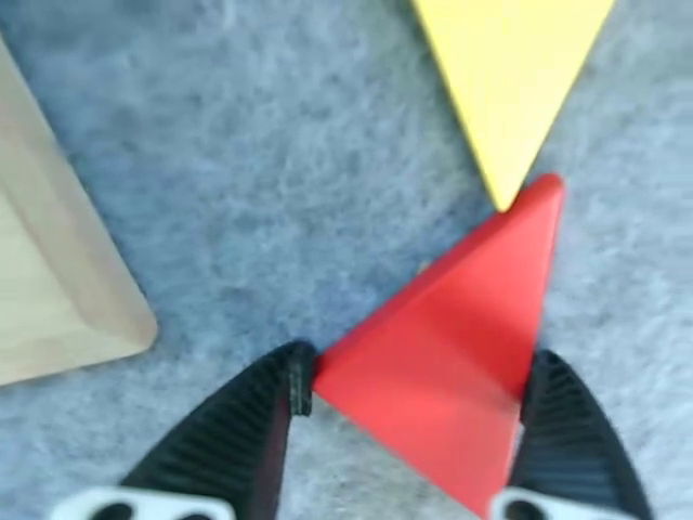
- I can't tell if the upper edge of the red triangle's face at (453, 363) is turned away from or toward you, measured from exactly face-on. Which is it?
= toward
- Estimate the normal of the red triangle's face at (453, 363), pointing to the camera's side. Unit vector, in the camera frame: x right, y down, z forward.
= [-0.07, 0.43, -0.90]
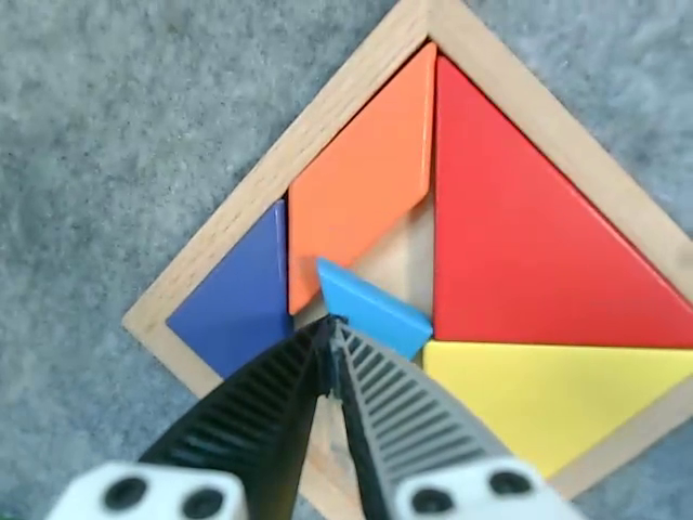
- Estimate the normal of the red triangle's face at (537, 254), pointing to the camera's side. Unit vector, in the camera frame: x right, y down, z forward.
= [-0.13, 0.21, -0.97]
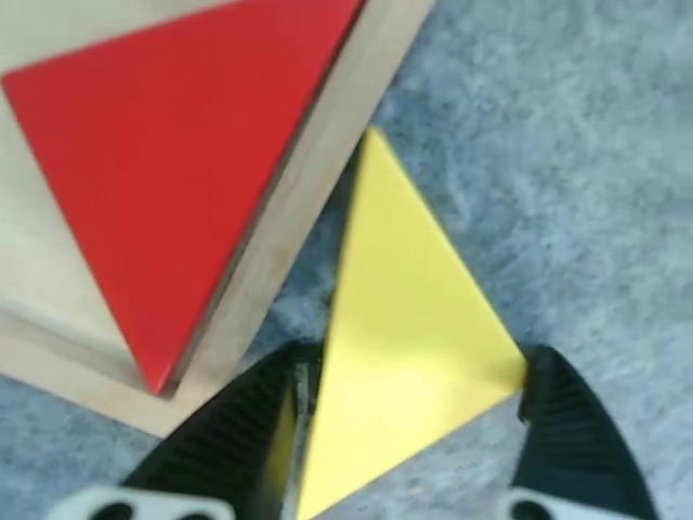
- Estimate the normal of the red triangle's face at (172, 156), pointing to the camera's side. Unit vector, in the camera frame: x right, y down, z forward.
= [-0.03, 0.32, -0.95]
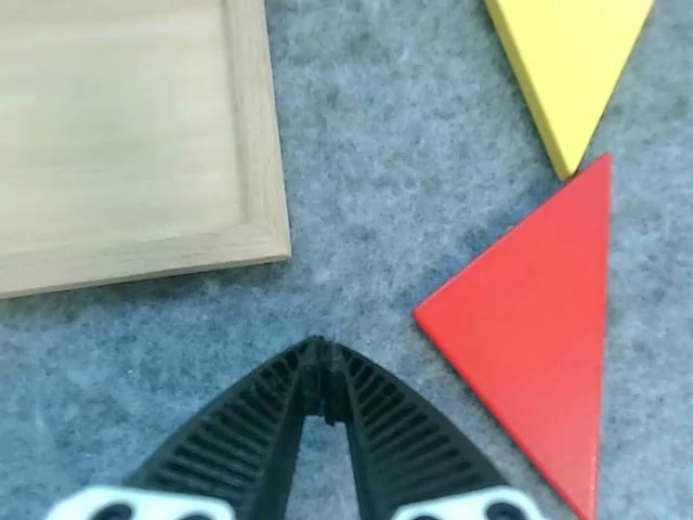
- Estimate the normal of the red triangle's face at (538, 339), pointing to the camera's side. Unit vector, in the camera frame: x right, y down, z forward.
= [-0.07, -0.16, -0.98]
